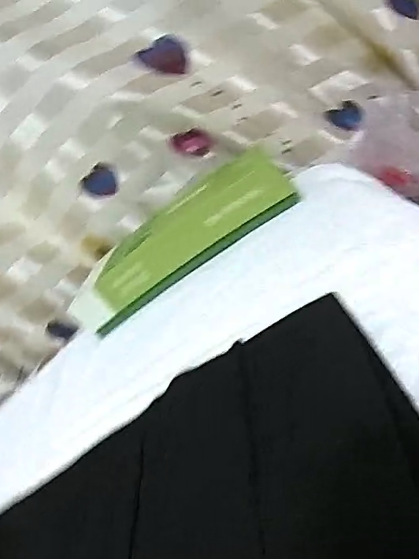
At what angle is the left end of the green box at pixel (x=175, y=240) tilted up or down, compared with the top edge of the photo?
37° down
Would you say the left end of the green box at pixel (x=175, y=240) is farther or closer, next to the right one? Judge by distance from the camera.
Farther
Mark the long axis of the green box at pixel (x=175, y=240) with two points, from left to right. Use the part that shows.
(x=75, y=324) and (x=282, y=166)
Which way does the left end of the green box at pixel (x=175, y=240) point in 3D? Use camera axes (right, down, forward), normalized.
[-0.78, 0.60, 0.16]
